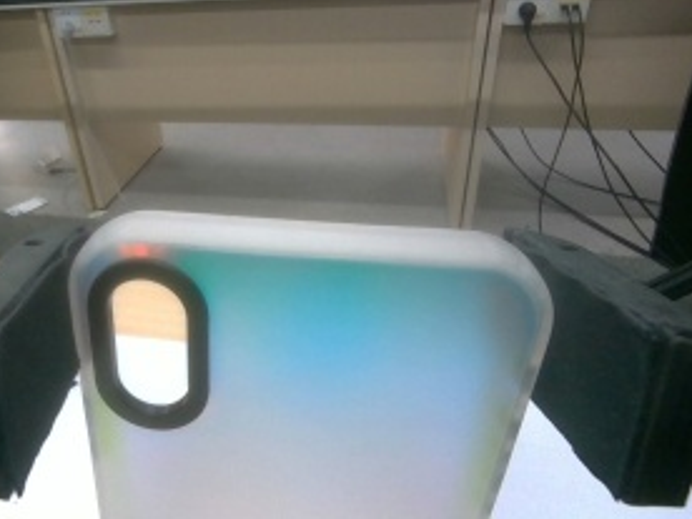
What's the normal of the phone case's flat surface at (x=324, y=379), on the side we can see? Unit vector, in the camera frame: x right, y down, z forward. x=0.14, y=0.46, z=-0.88
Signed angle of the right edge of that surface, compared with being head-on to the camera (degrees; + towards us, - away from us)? -7
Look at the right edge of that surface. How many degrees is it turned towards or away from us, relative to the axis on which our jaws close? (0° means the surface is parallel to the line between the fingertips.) Towards by 2 degrees
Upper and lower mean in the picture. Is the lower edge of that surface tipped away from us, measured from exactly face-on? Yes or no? Yes
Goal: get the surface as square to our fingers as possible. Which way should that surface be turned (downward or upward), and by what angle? Turn it up by 6 degrees
